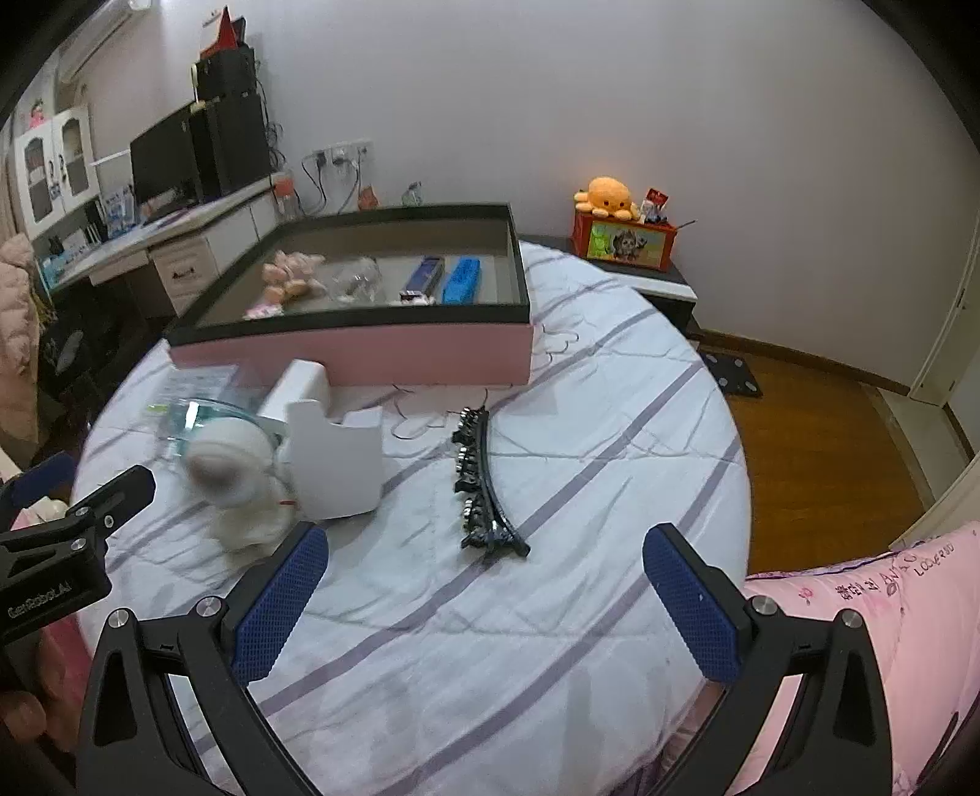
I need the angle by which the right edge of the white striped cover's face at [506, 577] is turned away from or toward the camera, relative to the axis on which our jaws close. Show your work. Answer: Normal (right, down, forward): (0.01, -0.72, -0.69)
Line between the fingertips: (1.00, 0.00, 0.02)
Result: Toward the camera by 1 degree
